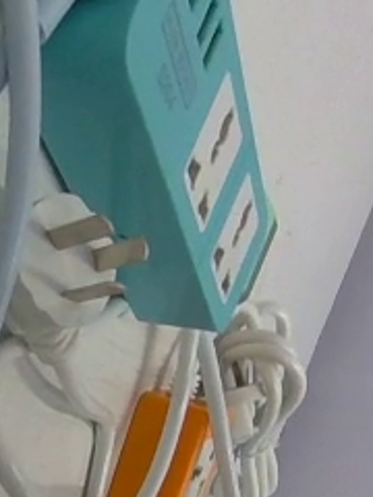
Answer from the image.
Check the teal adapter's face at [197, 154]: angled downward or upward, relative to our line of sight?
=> Down
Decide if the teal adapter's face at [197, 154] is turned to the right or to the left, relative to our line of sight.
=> Right
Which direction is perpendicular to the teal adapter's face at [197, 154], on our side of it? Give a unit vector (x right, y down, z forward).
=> [0.93, 0.17, -0.31]
